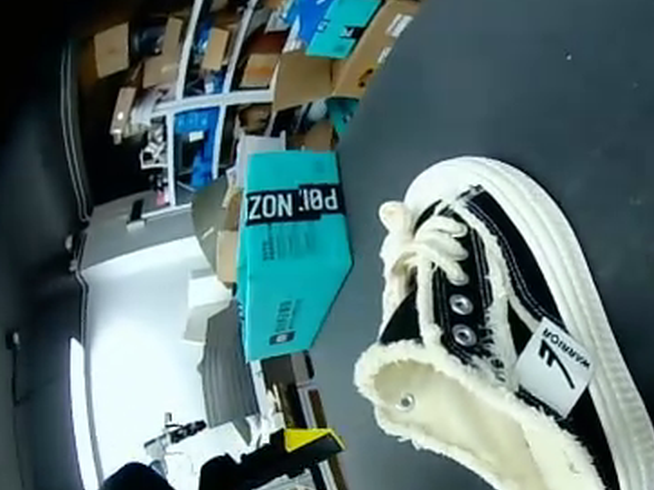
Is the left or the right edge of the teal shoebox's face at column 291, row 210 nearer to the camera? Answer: The left edge
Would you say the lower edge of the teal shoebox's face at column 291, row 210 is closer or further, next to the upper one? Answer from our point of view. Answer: Closer
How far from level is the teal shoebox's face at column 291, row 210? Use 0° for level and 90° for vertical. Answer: 89°
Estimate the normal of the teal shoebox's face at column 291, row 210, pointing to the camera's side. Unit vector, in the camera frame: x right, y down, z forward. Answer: (0.23, -0.54, -0.81)
